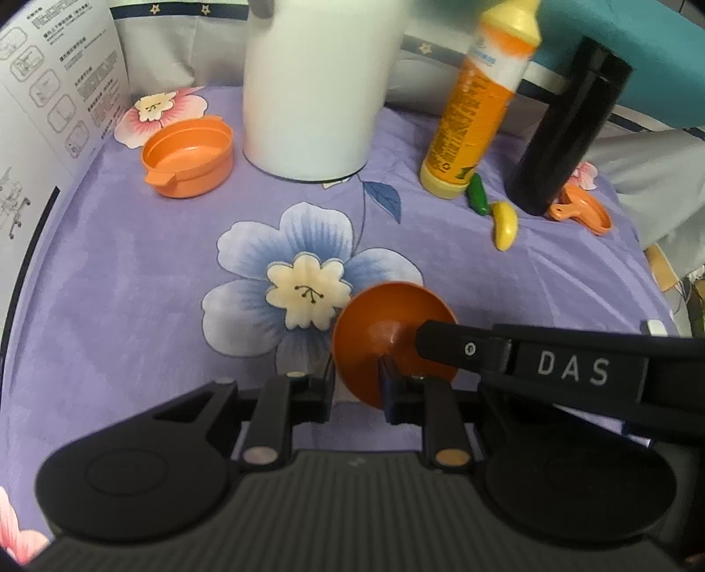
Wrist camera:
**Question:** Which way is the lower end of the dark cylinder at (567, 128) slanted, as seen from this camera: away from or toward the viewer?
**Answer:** Away

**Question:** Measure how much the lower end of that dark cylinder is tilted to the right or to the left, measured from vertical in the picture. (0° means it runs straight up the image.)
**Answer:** Left by 27 deg

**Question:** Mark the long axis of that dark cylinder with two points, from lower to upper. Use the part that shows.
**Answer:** (521, 209) and (605, 47)

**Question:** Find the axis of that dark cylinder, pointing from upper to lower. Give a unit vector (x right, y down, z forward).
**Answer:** x=-0.14, y=0.58, z=0.81

